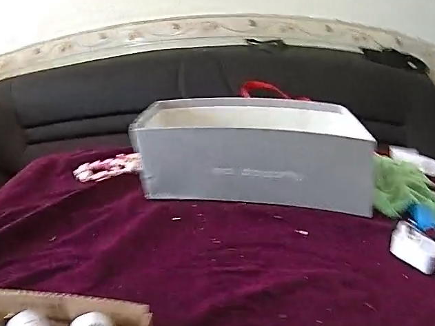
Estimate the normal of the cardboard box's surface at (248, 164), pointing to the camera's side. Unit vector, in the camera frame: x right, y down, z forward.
(-0.09, 0.36, -0.93)

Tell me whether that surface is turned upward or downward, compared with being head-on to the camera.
down

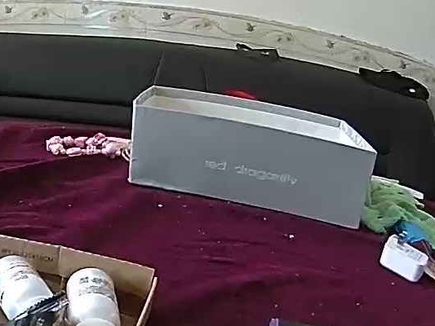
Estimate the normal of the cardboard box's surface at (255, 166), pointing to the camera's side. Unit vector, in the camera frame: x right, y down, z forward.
(-0.02, 0.28, -0.96)

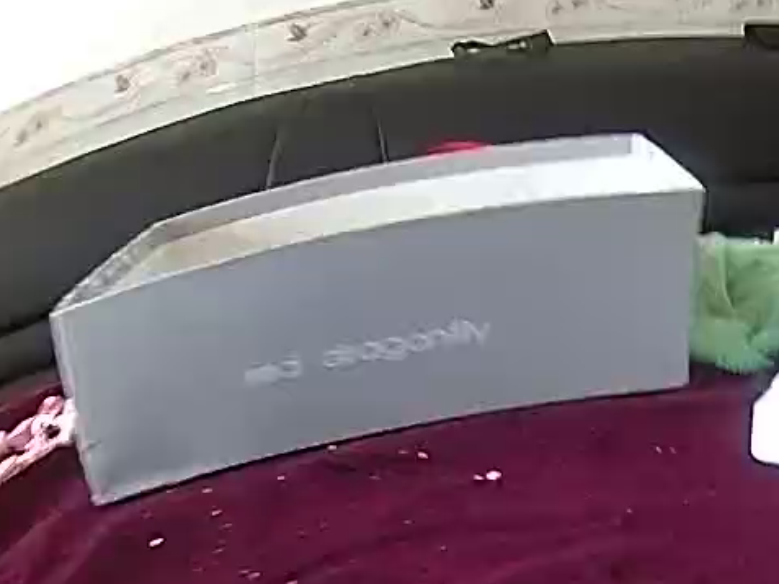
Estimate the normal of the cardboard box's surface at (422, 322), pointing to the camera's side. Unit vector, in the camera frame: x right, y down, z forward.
(-0.04, 0.28, -0.96)

